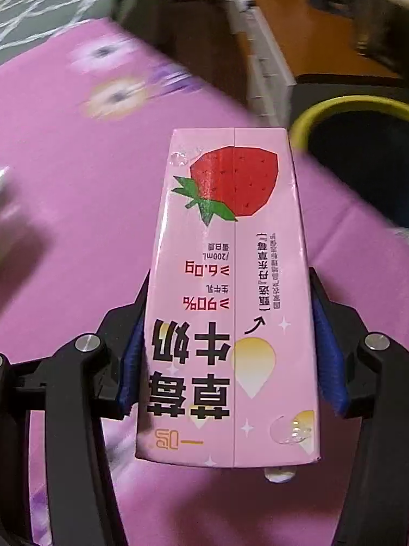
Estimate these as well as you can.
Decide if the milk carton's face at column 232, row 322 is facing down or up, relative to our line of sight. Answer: Up
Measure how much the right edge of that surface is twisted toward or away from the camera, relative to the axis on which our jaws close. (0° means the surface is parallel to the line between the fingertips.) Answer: 3° toward the camera
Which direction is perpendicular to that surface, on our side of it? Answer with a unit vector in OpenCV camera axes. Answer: [-0.09, -0.39, -0.92]
